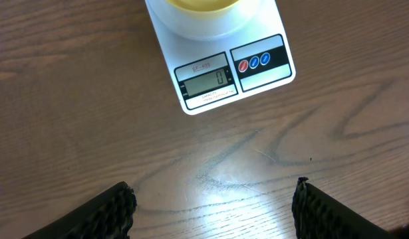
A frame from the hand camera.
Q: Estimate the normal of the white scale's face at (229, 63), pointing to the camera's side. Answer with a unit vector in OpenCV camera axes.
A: (0.00, 0.13, -0.99)
